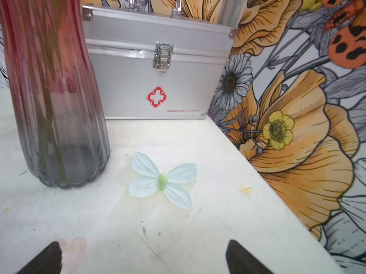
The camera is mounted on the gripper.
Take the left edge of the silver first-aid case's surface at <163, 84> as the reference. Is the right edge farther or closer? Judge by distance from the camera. farther
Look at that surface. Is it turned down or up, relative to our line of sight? down
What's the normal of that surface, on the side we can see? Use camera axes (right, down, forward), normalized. x=0.41, y=0.58, z=-0.71
